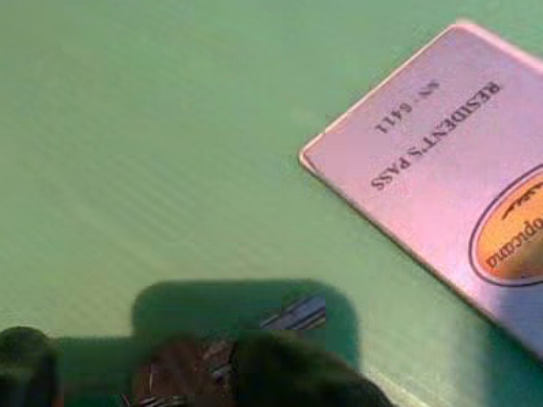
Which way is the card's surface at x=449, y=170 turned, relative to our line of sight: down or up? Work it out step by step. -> Normal (right, down, forward): (-0.02, -0.50, -0.87)
Result: up
